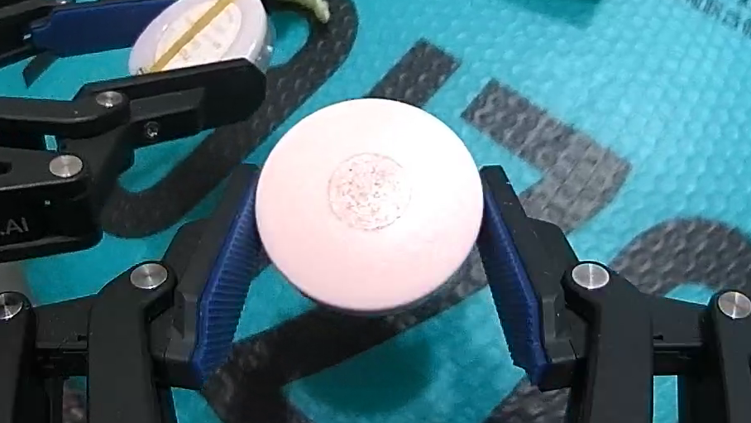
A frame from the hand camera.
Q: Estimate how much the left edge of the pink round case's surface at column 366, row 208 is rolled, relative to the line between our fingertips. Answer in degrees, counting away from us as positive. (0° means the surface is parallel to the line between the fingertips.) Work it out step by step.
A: Normal (right, down, forward): x=-0.05, y=-0.33, z=-0.94
Line between the fingertips: x=1.00, y=0.00, z=0.01
Result: 3
